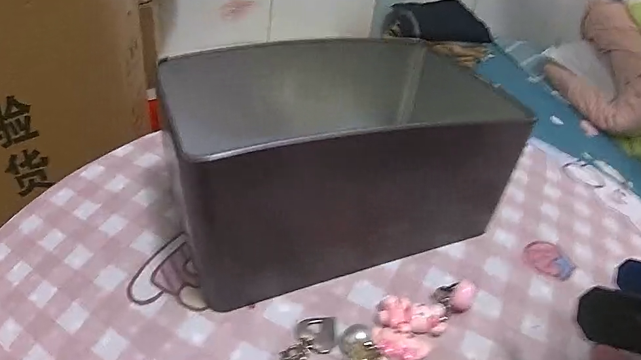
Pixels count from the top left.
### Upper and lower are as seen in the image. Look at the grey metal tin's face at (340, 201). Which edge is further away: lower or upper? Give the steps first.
Normal (right, down, forward): x=0.41, y=0.56, z=-0.72
Result: the lower edge

